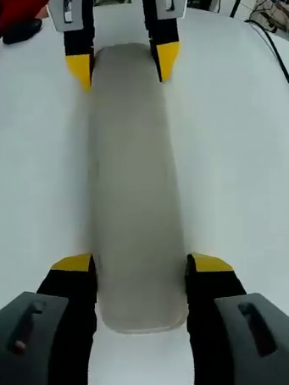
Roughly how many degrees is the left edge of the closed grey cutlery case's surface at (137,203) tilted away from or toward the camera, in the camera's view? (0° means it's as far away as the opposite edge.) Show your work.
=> Normal (right, down, forward): (0.04, -0.17, -0.98)
Result: 0 degrees
